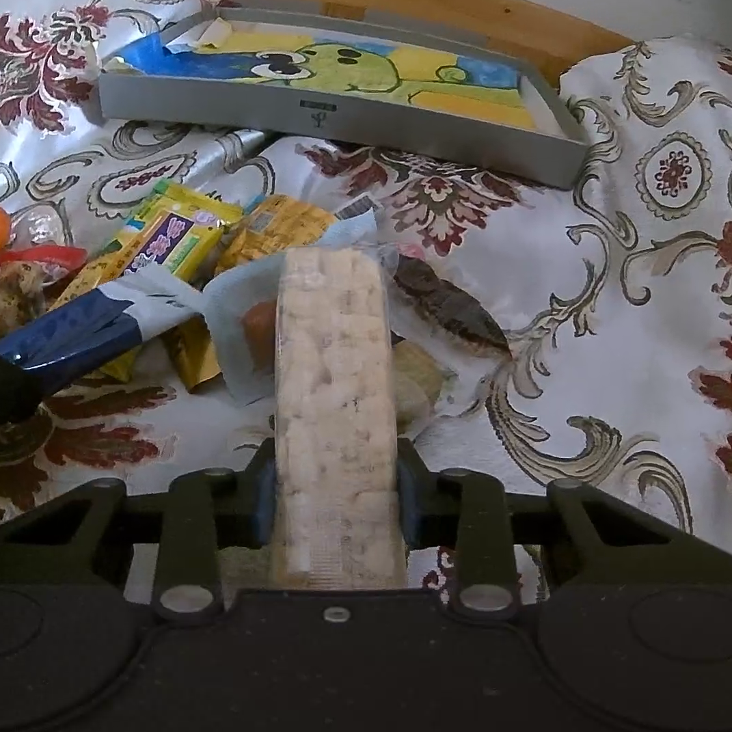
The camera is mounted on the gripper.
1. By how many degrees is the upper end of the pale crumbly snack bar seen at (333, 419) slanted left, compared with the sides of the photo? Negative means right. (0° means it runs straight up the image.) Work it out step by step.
Ends: upper (325, 247); lower (342, 590)
Result: 3
